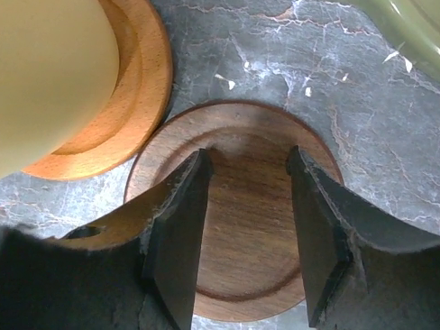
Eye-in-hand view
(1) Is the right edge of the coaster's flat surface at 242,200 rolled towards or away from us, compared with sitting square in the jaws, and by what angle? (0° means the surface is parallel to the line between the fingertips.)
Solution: towards us by 2 degrees
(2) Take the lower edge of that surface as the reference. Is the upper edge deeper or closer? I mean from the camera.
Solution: closer
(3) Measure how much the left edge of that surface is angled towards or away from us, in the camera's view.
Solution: away from us by 4 degrees
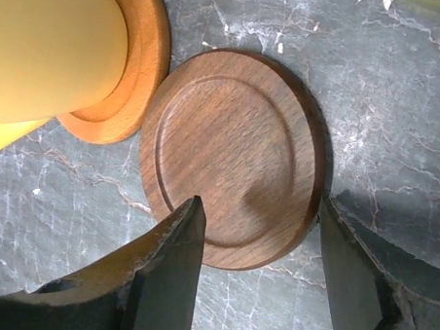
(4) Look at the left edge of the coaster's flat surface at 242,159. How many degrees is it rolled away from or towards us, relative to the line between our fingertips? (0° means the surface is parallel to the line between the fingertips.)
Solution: away from us by 29 degrees
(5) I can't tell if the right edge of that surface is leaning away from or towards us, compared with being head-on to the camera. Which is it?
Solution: towards us
